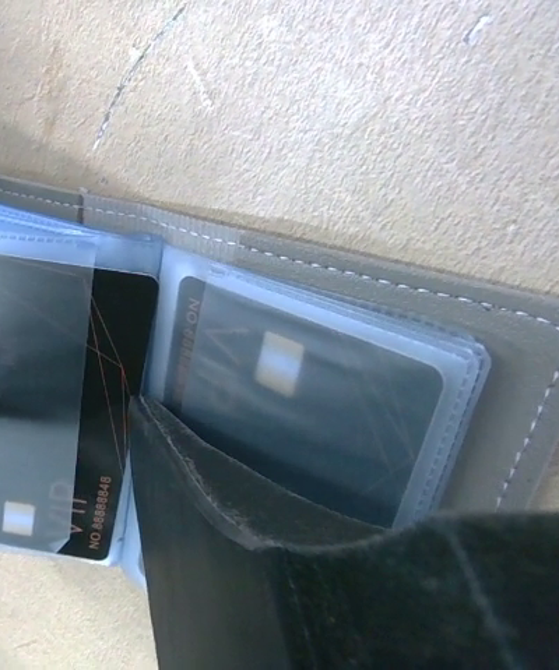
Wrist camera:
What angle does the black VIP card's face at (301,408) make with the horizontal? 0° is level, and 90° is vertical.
5°
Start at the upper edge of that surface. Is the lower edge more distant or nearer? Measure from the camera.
more distant
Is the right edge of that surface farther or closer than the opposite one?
closer
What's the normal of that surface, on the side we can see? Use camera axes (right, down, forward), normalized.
[-0.47, 0.23, -0.85]
